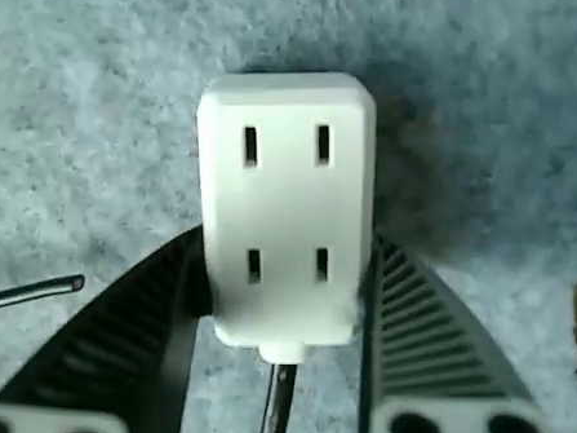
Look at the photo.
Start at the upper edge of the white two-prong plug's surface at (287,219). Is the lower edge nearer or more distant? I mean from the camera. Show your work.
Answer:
Normal (right, down, forward): (-0.05, 0.47, -0.88)
Result: More distant
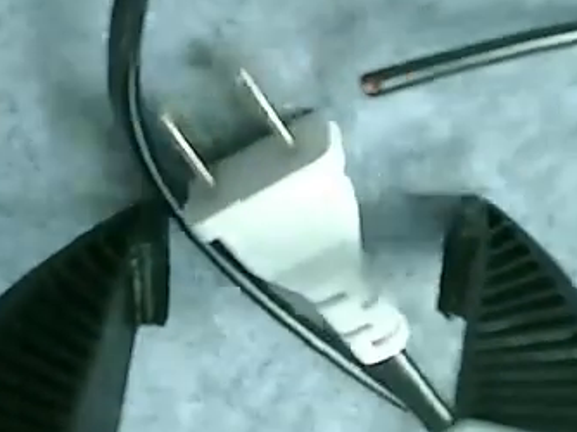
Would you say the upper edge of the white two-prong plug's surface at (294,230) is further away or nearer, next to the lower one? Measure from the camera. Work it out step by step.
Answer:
Normal (right, down, forward): (0.17, 0.63, -0.75)
Result: Nearer
